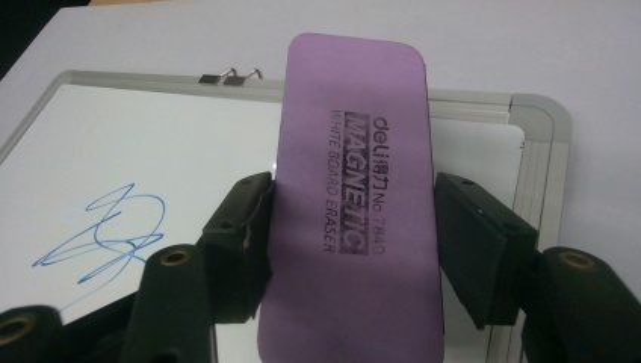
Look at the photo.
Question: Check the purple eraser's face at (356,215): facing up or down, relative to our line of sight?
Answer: Up.

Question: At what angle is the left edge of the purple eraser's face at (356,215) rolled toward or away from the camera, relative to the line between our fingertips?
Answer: Away from the camera by 1°.

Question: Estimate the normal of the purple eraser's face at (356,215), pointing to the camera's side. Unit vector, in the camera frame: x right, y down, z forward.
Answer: x=-0.01, y=-0.29, z=-0.96

